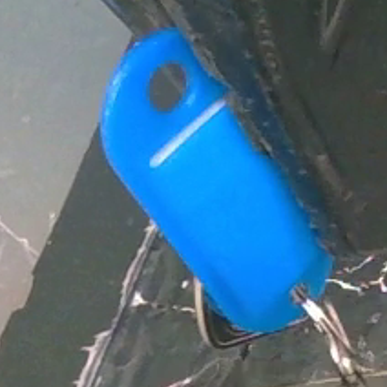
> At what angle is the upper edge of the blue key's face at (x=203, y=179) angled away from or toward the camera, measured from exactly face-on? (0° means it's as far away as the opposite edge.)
Toward by 19°
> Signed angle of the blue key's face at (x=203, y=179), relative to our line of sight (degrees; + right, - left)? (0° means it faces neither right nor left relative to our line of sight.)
32
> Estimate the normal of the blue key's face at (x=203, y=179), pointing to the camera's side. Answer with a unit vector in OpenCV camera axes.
x=0.50, y=0.29, z=-0.82
